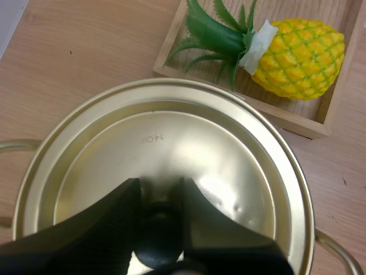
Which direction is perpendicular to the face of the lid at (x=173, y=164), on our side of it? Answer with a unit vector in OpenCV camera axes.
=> [-0.02, -0.10, -0.99]
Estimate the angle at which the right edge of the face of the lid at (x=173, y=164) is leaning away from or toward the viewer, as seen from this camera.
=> 4° toward the viewer.
